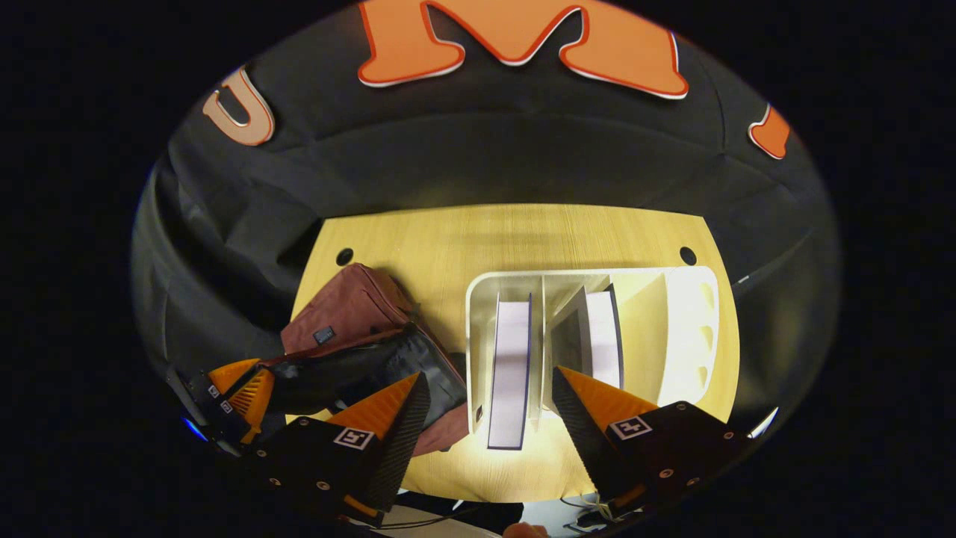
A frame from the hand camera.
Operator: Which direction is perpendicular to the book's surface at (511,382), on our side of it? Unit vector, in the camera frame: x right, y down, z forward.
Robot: (-0.16, -0.43, -0.89)
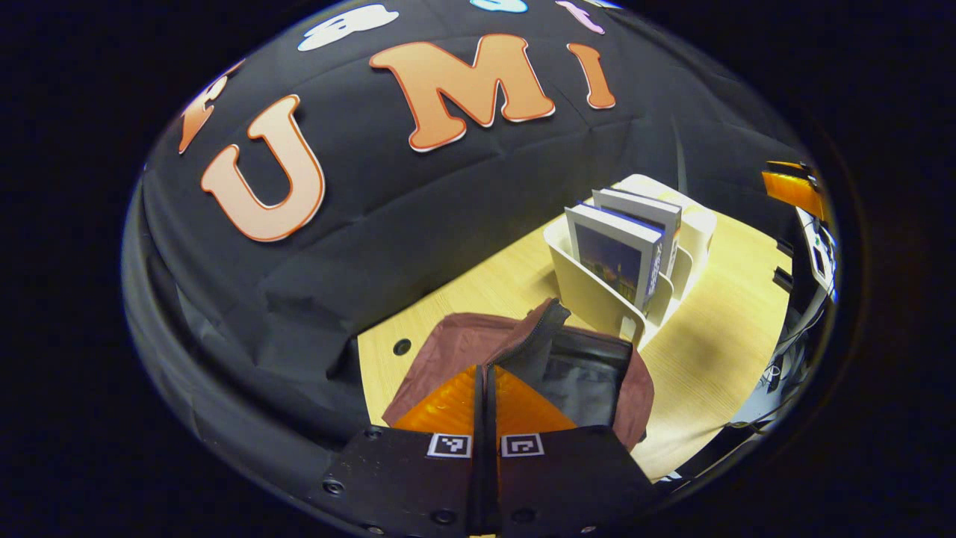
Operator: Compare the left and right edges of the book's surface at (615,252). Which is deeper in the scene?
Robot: the left edge
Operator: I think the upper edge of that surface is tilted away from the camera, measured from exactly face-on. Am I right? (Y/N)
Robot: N
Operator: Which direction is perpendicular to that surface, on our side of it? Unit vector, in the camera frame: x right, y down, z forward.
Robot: (-0.86, 0.49, -0.17)
